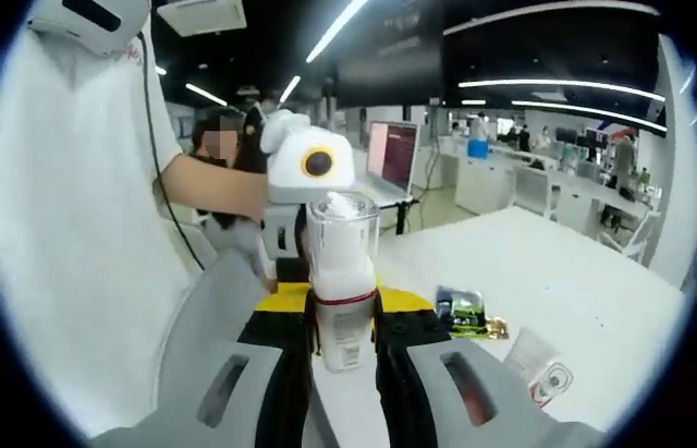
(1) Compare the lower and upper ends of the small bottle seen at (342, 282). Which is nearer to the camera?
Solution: Upper
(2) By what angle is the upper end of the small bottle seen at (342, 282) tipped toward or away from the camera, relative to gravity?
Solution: 7 deg away
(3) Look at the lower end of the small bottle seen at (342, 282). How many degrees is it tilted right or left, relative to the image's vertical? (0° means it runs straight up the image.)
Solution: 2 deg right
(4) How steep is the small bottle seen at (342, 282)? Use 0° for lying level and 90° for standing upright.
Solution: 83 deg
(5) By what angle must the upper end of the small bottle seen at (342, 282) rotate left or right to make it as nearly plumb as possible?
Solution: Turn it 1 deg right
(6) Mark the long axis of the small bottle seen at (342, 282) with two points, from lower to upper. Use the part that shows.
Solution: (344, 371) and (340, 192)
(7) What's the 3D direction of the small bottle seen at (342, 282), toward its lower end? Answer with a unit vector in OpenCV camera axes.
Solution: x=0.01, y=0.95, z=0.30
